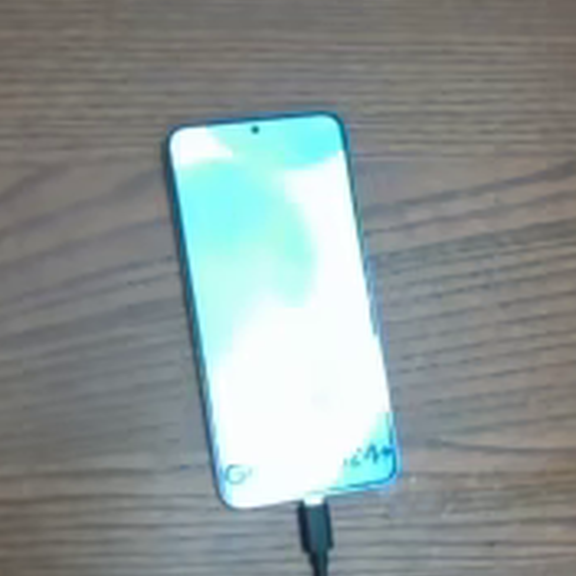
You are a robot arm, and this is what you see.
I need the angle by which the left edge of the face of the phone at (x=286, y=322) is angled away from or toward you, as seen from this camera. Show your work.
Normal (right, down, forward): [0.13, -0.22, -0.97]
Result: Toward by 8 degrees

